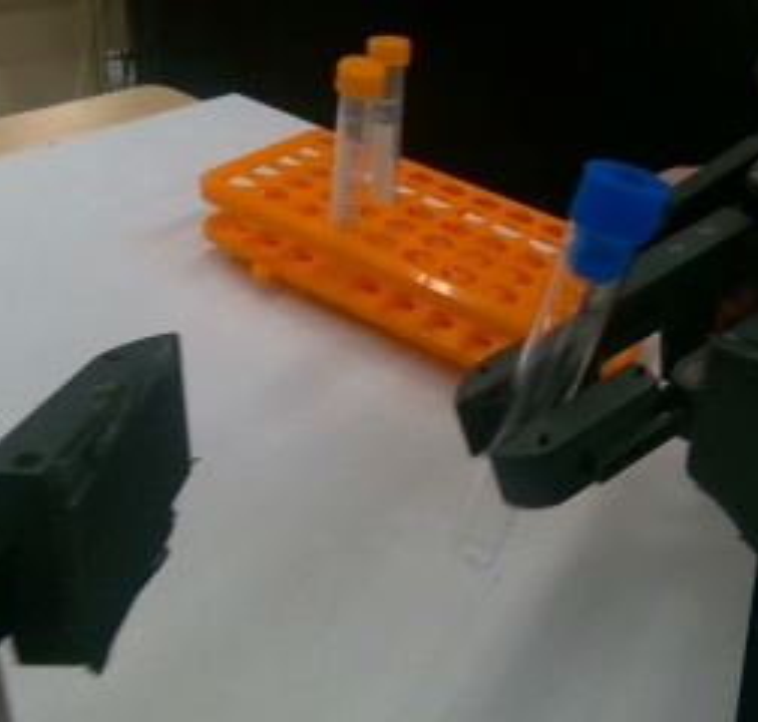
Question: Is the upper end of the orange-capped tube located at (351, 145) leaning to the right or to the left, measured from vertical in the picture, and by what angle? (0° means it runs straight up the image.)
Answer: 7° right.

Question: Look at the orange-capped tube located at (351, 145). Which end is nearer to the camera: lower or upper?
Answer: Upper.

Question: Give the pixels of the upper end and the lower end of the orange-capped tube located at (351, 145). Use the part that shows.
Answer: (363, 56) and (341, 227)

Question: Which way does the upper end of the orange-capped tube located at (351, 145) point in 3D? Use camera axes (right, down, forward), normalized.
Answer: x=0.14, y=-0.67, z=-0.72

